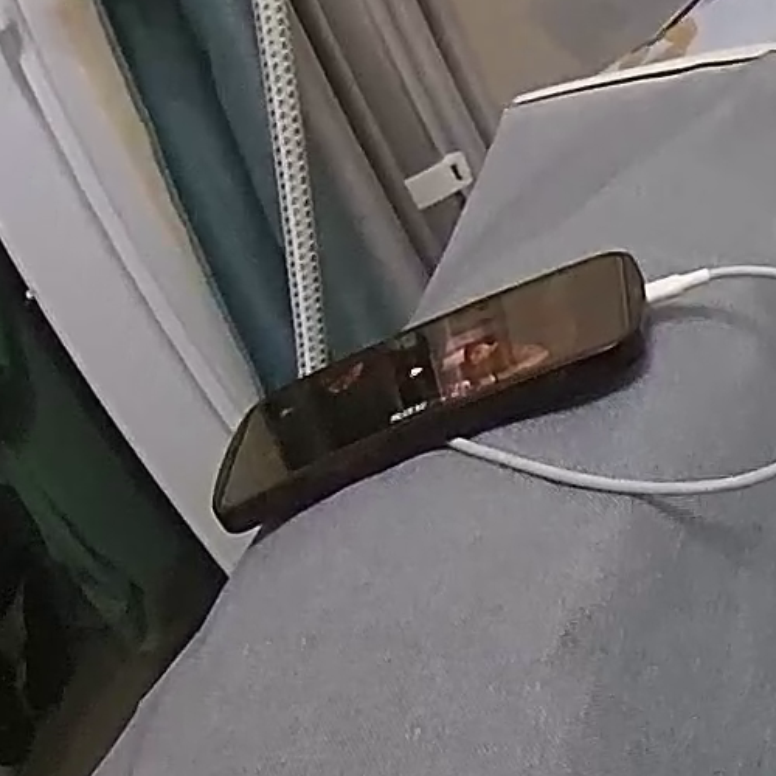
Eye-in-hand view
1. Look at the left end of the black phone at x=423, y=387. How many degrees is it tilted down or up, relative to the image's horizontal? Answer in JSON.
{"direction": "down", "degrees": 24}
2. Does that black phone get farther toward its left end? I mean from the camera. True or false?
True
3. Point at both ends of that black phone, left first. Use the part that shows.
x=206, y=492 and x=650, y=298
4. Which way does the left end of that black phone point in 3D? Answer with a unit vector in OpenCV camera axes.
(-0.90, 0.34, 0.27)
